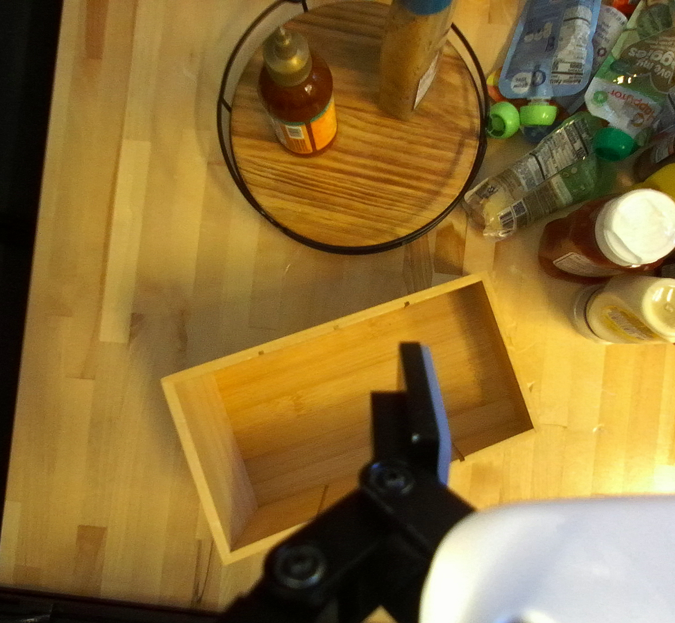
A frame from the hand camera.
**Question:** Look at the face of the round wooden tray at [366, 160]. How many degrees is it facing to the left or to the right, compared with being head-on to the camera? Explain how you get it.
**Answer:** Normal (right, down, forward): (-0.06, -0.03, -1.00)
Result: 1° to the left

